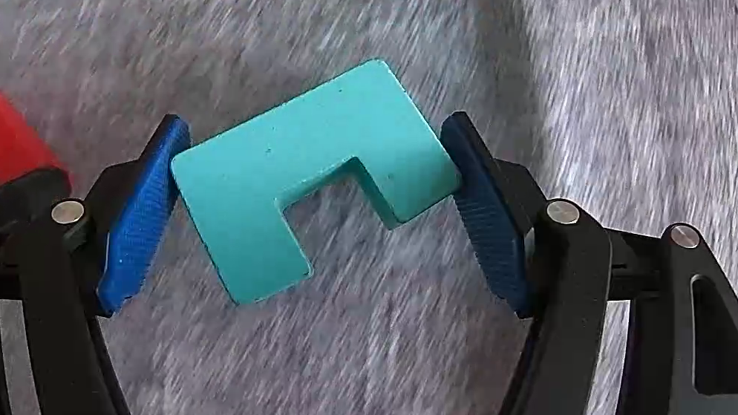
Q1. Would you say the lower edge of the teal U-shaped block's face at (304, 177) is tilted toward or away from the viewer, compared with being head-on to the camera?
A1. Toward the viewer.

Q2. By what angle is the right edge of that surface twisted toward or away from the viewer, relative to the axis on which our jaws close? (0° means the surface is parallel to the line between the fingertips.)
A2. Toward the viewer by 2 degrees.

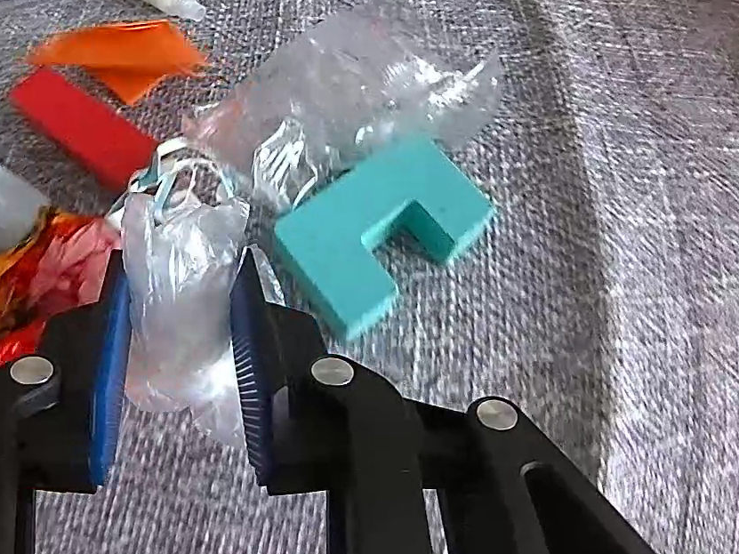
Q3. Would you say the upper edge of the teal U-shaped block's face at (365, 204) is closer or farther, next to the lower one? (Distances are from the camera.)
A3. Farther.

